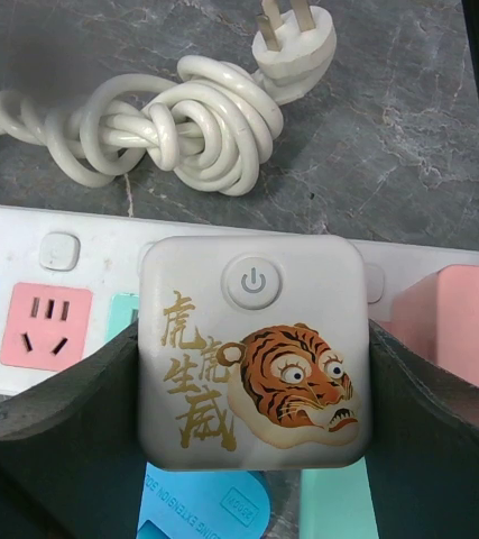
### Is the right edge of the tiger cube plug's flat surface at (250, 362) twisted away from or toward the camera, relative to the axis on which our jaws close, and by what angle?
0 deg

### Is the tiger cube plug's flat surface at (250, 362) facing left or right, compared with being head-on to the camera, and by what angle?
1 deg left

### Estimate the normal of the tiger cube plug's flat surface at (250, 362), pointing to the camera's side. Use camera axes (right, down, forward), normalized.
[-0.04, -0.20, -0.98]

